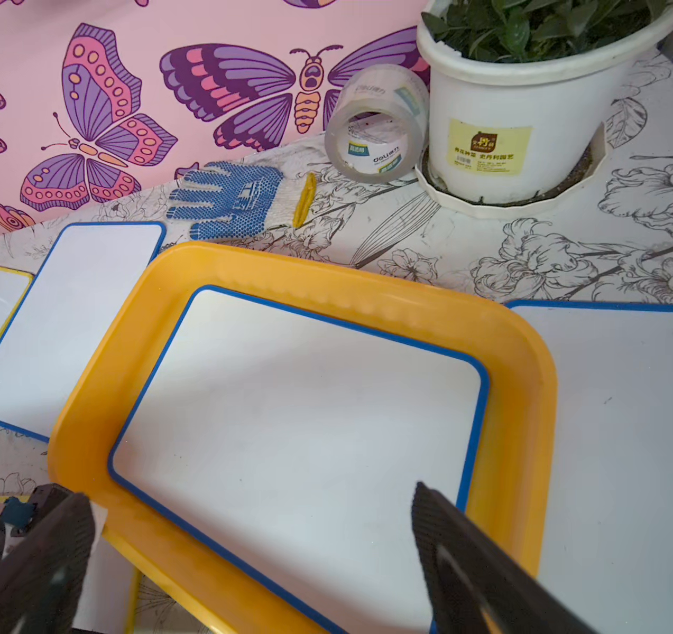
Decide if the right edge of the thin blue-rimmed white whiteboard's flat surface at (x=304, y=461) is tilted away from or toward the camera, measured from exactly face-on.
Toward.
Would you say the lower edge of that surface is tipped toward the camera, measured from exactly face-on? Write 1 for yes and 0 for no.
1
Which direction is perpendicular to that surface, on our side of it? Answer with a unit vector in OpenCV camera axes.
(-0.13, -0.47, -0.87)
